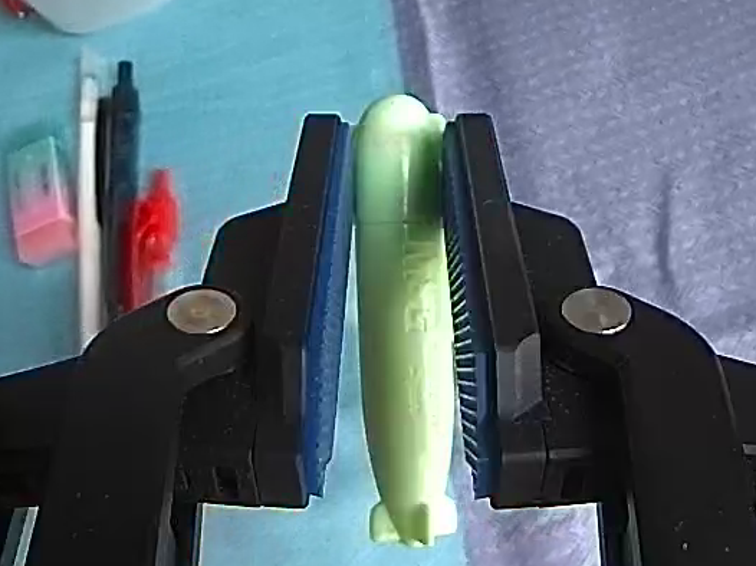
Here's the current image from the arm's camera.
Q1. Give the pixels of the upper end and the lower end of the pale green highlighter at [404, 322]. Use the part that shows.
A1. [395, 96] and [415, 545]

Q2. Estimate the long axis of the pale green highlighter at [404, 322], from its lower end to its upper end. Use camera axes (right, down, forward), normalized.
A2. [-0.04, -1.00, -0.04]

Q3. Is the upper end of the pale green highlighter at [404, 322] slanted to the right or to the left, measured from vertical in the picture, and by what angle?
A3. left by 3°

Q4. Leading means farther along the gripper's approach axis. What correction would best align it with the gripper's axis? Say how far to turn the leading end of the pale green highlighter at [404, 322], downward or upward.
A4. turn it down by 53°

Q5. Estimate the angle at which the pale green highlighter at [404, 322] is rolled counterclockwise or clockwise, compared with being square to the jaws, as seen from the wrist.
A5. CCW by 3°

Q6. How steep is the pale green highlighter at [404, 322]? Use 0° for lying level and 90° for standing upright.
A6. 15°

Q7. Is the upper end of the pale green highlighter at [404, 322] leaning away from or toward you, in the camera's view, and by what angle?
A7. toward by 5°

